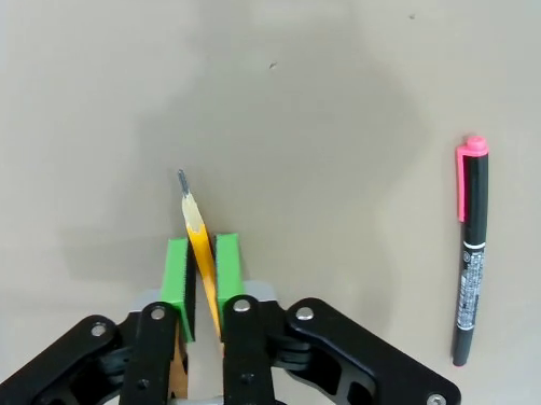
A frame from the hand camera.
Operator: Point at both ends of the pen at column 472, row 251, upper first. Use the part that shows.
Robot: column 470, row 137 and column 459, row 365
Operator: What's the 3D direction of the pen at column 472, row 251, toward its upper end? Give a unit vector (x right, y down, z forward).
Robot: x=-0.23, y=-0.89, z=-0.40
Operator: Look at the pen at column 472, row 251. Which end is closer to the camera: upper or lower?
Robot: Upper
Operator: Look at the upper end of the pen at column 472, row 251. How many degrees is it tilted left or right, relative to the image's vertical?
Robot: 3° right
